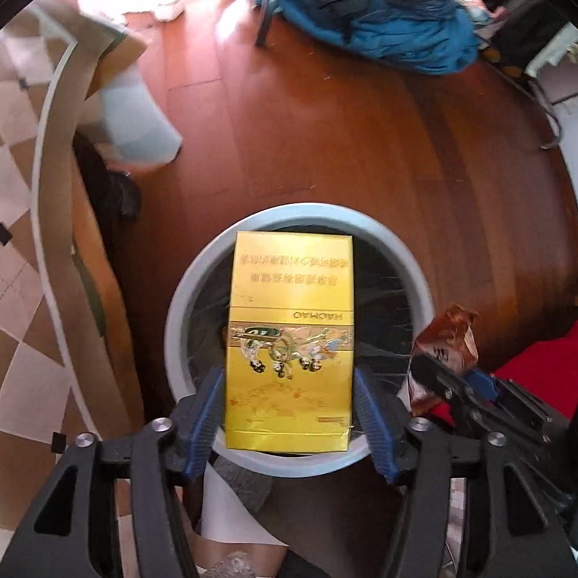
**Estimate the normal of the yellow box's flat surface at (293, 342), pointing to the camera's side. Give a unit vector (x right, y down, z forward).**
x=0.03, y=-0.27, z=-0.96

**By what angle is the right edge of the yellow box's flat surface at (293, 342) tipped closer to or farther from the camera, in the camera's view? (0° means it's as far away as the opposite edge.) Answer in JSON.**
{"direction": "farther", "degrees": 3}

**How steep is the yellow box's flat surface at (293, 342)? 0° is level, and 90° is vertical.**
19°

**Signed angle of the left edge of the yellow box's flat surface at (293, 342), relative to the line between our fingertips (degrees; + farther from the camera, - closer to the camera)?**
-1

